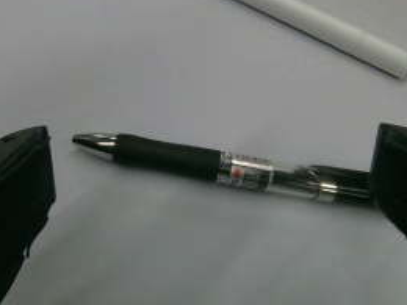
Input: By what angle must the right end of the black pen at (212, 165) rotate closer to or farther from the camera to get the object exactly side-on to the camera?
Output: Turn it 10° closer to the camera.
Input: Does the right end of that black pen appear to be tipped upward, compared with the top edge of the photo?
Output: Nope.
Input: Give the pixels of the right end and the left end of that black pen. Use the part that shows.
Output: (369, 193) and (72, 140)
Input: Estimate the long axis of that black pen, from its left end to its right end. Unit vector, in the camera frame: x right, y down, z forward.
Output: [0.98, 0.17, 0.12]
